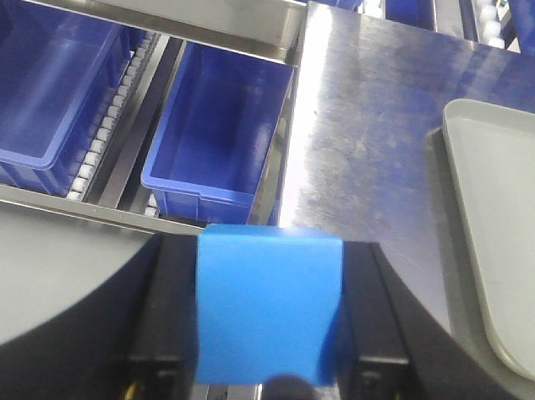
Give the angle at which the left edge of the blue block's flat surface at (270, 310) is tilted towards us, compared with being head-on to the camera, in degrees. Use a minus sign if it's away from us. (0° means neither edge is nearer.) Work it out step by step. Normal (right, down, forward): (0.10, 0.12, -0.99)
Result: 6
